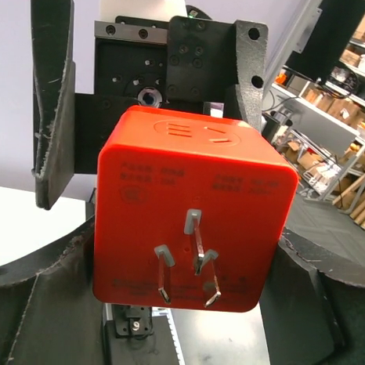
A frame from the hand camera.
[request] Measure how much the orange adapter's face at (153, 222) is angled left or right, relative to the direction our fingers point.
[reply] right by 4 degrees
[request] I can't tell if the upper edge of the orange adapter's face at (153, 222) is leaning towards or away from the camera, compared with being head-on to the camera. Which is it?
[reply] towards
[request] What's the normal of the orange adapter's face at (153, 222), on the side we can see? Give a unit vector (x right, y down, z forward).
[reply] x=0.04, y=0.36, z=-0.93
